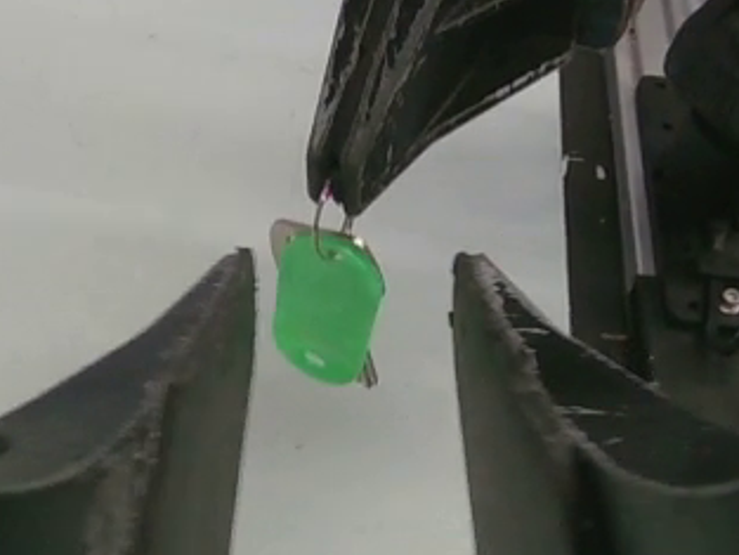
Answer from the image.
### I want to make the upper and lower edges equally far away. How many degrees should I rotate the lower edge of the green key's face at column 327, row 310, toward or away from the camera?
Turn it toward the camera by 29 deg.

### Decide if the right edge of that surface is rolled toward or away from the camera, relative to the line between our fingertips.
Toward the camera.

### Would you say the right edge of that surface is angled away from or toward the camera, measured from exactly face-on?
Toward the camera.

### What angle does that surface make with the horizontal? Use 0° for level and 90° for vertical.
63 deg.

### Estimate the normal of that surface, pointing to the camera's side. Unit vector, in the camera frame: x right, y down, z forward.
[-0.17, 0.45, -0.88]

